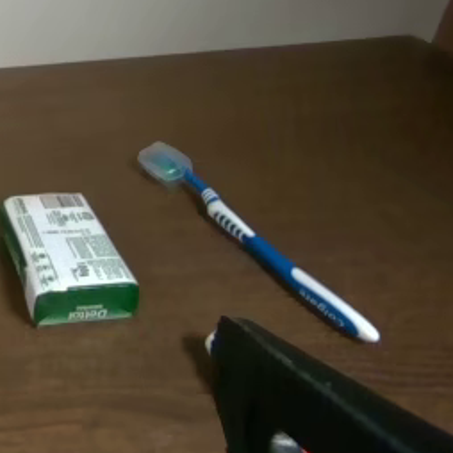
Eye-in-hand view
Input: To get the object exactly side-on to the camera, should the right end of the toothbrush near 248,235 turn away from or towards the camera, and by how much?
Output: Turn it away from the camera by 37 degrees.
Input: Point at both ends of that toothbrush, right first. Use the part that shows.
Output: 370,346 and 149,144
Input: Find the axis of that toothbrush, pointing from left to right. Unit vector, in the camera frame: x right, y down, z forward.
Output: x=0.55, y=0.58, z=-0.61
